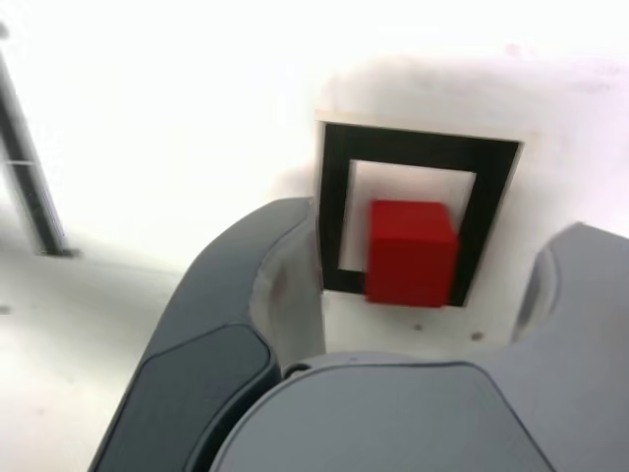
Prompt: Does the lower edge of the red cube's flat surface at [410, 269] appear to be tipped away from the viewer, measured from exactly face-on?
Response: yes

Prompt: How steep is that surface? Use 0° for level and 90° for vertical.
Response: 1 degree

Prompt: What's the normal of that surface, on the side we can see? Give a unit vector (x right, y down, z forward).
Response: x=-0.14, y=0.51, z=-0.85

